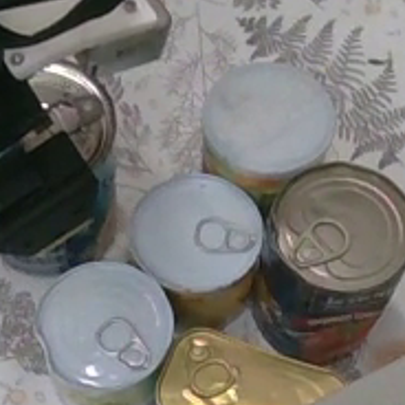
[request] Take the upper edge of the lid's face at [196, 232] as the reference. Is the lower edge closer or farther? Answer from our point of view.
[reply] closer
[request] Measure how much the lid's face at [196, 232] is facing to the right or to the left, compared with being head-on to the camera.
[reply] to the right by 2 deg
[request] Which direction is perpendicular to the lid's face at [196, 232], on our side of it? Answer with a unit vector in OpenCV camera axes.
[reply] x=0.04, y=-0.46, z=-0.89
